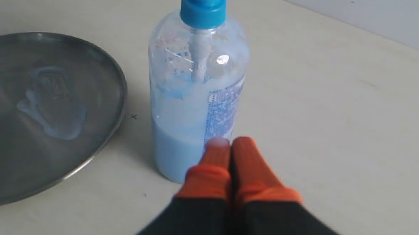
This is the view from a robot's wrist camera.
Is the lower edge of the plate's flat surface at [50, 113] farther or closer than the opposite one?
Closer.
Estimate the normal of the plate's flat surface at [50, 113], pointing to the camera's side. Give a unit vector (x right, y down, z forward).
[0.04, -0.58, -0.81]
